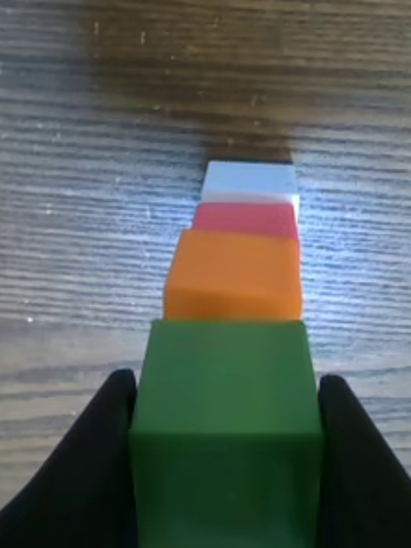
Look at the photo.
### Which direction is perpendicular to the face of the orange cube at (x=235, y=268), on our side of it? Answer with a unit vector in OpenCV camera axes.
[0.02, -0.84, -0.54]

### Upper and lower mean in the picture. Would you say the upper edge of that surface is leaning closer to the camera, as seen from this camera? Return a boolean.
False

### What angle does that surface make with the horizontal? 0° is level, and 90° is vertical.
85 degrees

